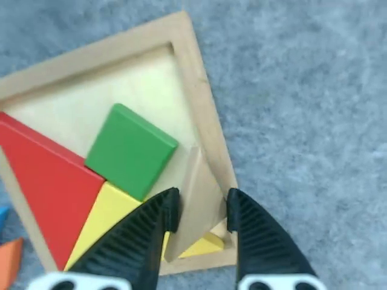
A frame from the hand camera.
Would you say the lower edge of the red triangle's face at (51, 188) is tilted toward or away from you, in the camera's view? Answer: away
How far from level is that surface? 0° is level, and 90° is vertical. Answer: 1 deg
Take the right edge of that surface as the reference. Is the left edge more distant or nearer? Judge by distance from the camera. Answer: more distant
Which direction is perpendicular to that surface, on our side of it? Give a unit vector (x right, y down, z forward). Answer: [-0.18, 0.25, -0.95]
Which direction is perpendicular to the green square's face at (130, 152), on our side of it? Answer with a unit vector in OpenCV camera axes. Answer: [-0.18, 0.25, -0.95]
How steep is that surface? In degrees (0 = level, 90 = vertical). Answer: 0 deg
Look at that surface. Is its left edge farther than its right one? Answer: yep
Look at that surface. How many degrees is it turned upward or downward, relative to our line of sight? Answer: down by 17 deg
